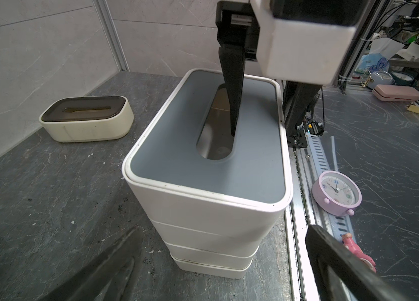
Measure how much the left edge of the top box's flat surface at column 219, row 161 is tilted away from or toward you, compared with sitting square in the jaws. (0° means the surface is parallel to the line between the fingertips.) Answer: Toward by 4°.
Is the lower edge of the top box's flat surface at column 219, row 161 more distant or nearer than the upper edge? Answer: Nearer.
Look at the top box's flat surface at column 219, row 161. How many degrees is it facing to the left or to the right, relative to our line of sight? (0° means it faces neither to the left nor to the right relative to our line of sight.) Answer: Right by 3°.
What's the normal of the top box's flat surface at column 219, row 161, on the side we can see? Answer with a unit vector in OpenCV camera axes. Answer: [0.00, -0.67, -0.74]
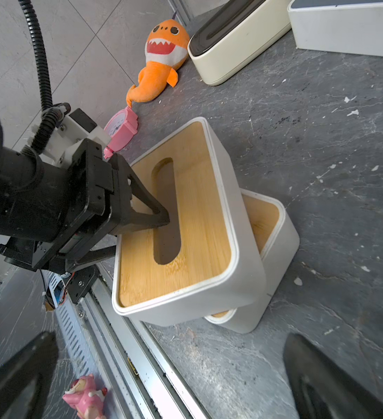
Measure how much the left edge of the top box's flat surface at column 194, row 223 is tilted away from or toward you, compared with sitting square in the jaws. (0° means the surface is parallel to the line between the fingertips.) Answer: Away by 37°.
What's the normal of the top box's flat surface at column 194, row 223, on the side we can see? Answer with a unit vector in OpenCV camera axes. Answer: [-0.55, -0.42, -0.72]
